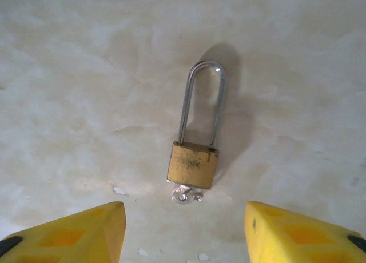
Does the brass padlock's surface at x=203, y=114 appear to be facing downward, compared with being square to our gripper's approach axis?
No
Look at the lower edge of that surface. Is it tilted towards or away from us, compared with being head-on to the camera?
Away
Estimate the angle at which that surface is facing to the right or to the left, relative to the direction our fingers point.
Left by 4 degrees
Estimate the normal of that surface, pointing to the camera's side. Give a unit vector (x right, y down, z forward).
[-0.07, 0.24, -0.97]
